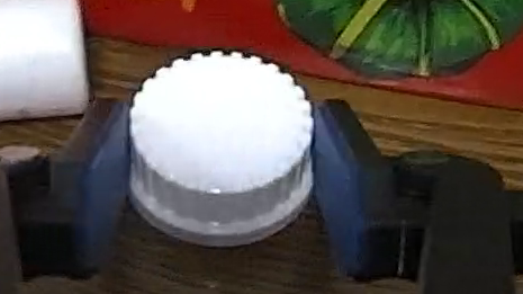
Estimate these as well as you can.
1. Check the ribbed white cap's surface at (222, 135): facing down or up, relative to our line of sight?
Up
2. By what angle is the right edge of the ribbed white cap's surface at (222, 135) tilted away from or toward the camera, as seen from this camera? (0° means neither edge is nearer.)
1 degree away
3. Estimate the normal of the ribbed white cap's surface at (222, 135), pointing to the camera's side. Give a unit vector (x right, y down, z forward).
x=0.04, y=-0.60, z=-0.80
